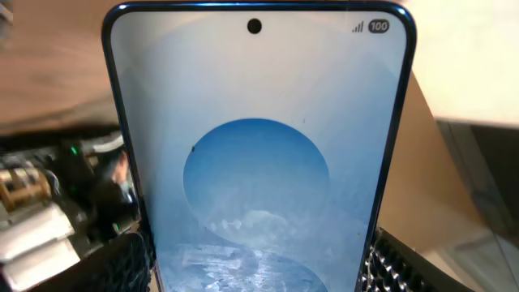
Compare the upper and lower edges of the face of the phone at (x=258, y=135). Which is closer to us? upper
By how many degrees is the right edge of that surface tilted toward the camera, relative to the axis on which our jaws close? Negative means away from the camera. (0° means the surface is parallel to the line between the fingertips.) 1
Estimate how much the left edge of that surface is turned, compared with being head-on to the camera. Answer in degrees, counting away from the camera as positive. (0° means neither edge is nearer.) 2
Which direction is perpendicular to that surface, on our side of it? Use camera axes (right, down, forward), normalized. (-0.04, 0.38, -0.92)
